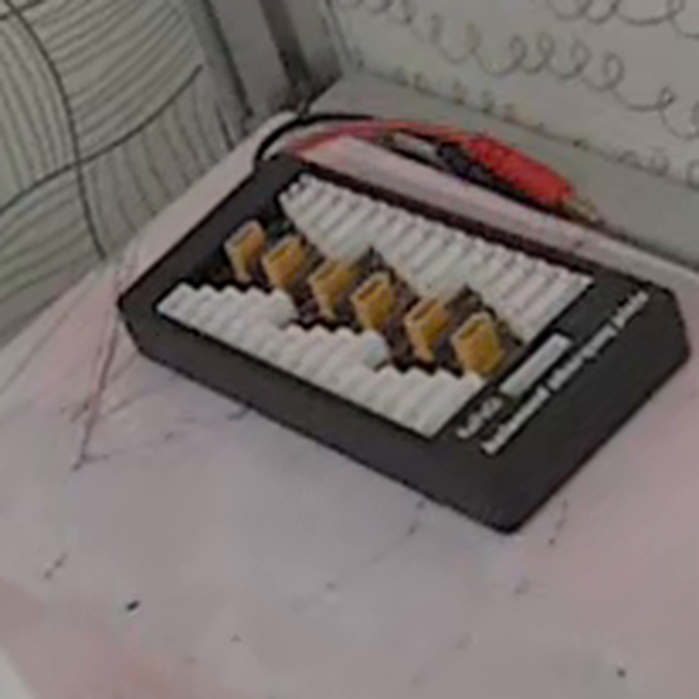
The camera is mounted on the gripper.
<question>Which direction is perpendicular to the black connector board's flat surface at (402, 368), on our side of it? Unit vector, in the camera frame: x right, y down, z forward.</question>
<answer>(-0.32, -0.73, -0.60)</answer>
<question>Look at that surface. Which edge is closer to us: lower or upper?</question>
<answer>lower</answer>
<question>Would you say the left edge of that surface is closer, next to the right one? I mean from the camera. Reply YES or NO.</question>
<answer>NO</answer>
